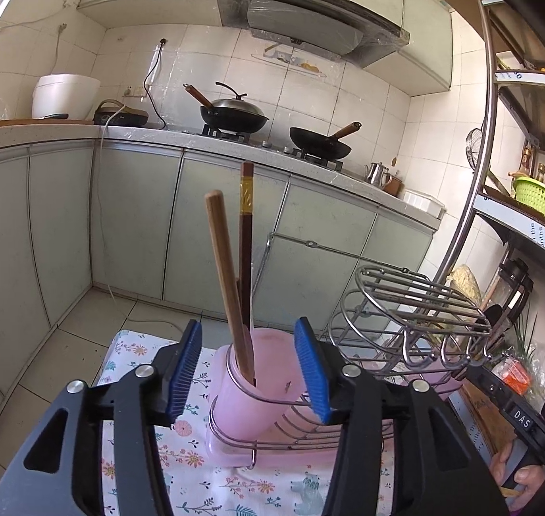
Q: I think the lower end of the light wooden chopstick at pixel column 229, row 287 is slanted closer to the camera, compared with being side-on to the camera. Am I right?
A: no
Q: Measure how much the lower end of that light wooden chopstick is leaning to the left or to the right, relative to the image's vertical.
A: 12° to the right
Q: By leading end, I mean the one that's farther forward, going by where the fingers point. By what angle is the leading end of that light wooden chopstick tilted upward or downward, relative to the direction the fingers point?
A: 73° downward
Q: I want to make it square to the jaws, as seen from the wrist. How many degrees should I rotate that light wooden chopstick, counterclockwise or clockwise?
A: turn it 8° clockwise
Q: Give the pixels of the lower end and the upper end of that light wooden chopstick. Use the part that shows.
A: column 250, row 383 and column 211, row 190
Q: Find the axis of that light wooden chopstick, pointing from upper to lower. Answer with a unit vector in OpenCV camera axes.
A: [0.06, 0.85, 0.52]
